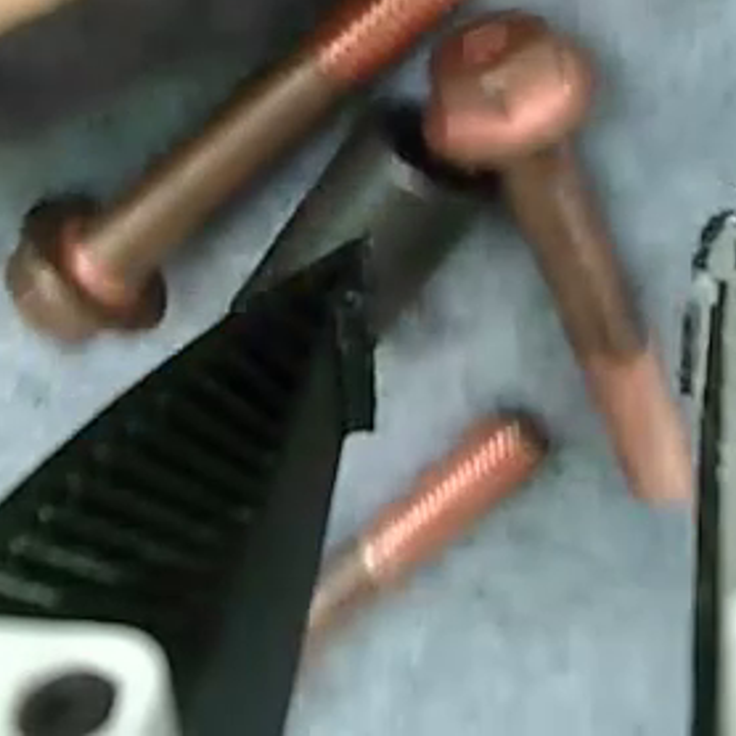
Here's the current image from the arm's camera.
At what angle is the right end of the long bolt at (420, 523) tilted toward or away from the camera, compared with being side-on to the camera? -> 30° toward.
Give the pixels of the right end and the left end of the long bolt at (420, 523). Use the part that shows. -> (539, 423) and (293, 630)
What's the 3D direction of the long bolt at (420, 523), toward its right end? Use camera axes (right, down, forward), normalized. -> (0.67, -0.59, -0.45)
